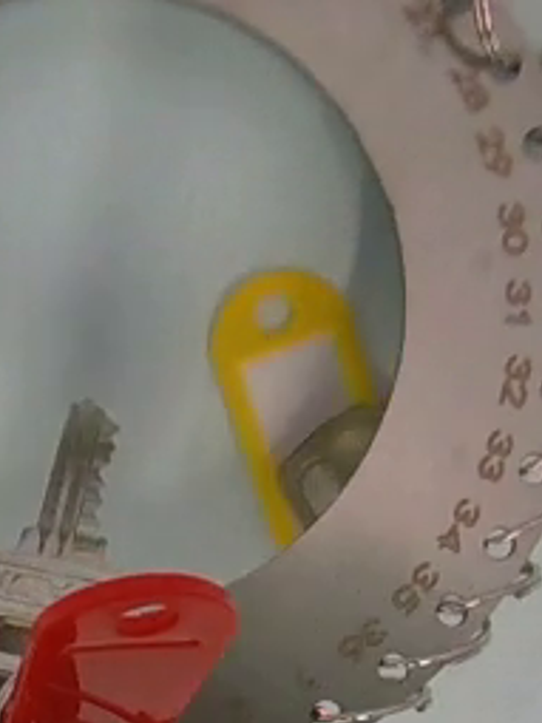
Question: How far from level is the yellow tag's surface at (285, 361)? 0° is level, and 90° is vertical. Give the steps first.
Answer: Normal (right, down, forward): (0.06, -0.06, -1.00)
Up: (0.12, 0.06, -0.99)
Result: 7°

